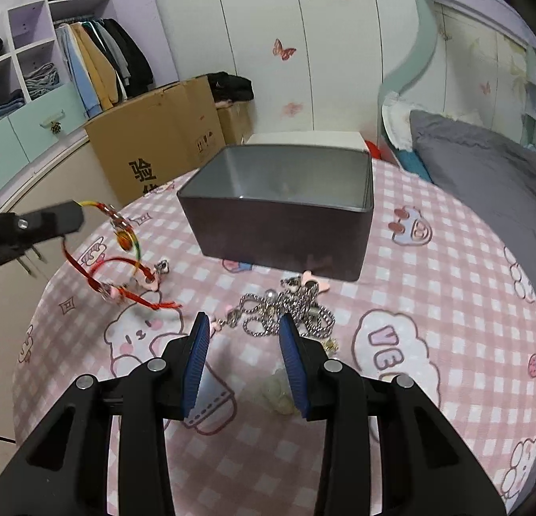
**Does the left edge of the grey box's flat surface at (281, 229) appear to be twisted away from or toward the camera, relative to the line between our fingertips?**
Away

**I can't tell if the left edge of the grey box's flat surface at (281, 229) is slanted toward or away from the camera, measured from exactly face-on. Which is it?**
Away

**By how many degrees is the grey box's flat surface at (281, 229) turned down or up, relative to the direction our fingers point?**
37° down

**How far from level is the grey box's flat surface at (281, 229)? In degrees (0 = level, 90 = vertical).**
90°

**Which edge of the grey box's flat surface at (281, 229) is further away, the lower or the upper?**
Lower

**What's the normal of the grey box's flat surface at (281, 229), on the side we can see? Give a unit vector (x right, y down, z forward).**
(-0.31, 0.72, -0.62)

